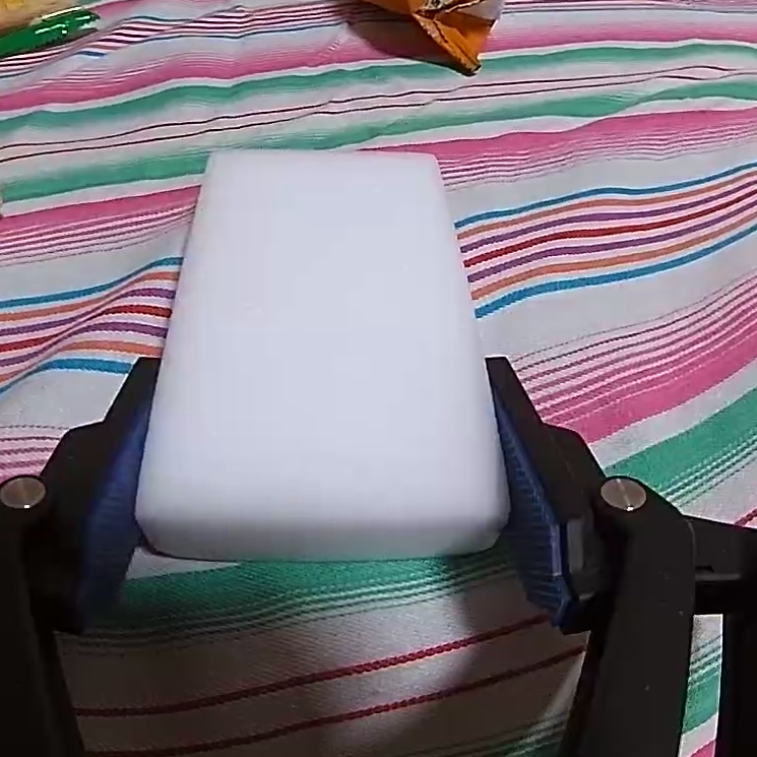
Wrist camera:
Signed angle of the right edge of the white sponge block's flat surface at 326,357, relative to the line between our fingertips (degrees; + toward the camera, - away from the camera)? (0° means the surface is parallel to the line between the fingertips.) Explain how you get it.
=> Normal (right, down, forward): [0.10, -0.56, -0.82]
Line between the fingertips: [1.00, -0.01, 0.10]
Result: -1
